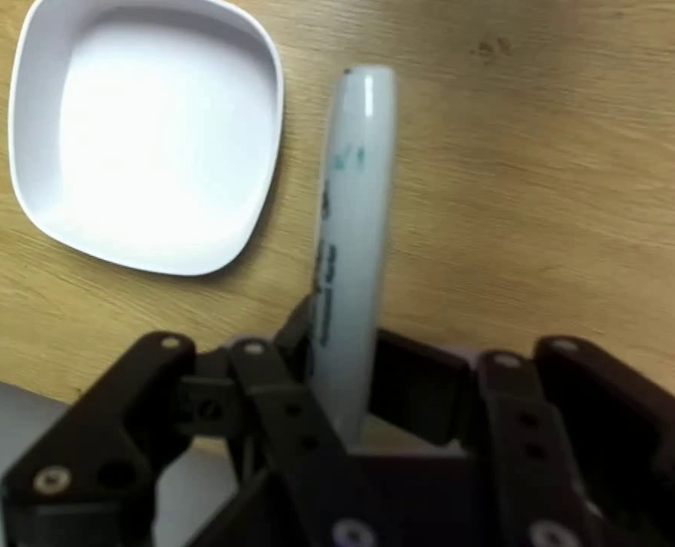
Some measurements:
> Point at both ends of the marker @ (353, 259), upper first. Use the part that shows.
(374, 65) and (333, 446)
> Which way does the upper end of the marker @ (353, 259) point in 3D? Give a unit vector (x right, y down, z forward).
[0.10, -0.99, -0.14]
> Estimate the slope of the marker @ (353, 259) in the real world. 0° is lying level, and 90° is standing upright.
10°
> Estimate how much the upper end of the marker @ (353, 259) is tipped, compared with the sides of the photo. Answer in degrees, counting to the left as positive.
-6
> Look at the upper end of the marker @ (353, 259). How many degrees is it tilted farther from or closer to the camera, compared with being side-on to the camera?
Closer to the camera by 7°
